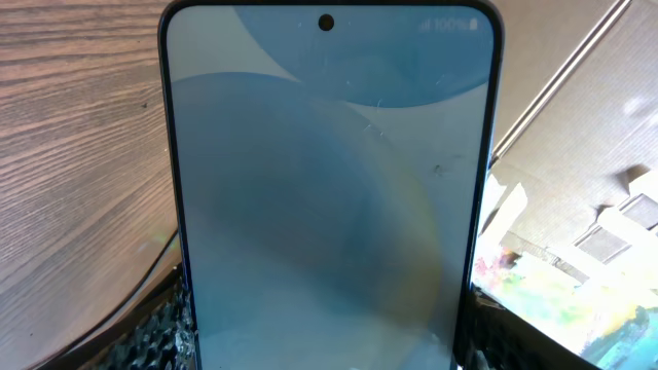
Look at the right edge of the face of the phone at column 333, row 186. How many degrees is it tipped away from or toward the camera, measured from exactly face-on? 1 deg toward
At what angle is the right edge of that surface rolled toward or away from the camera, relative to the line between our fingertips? 2 deg toward
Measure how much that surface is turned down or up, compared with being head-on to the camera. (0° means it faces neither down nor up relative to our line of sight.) 16 deg down
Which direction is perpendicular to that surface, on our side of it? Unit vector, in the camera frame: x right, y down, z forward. [-0.03, 0.28, -0.96]
